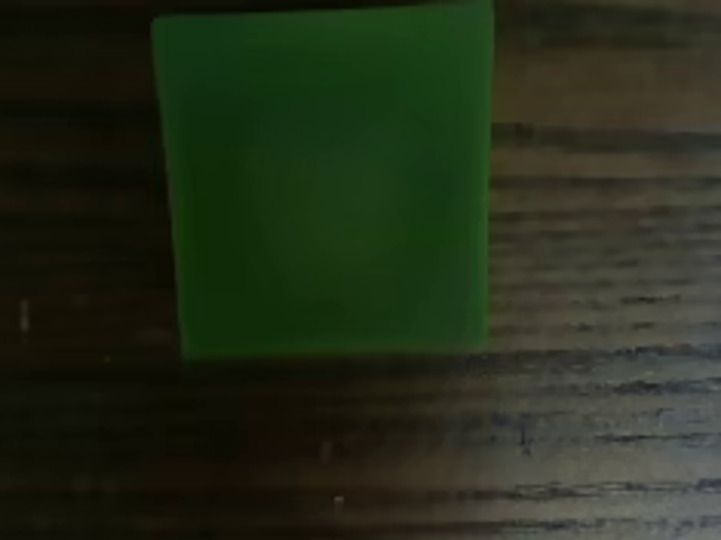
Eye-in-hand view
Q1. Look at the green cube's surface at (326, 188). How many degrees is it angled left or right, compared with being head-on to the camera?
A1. 0 deg.

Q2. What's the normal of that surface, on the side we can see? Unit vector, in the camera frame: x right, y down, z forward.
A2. (0.03, 0.11, -0.99)

